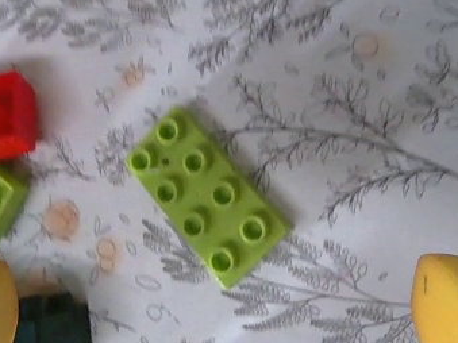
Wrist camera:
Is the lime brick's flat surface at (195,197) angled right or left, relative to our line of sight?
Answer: left
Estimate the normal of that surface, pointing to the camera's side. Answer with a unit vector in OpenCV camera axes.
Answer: [-0.35, -0.04, -0.94]
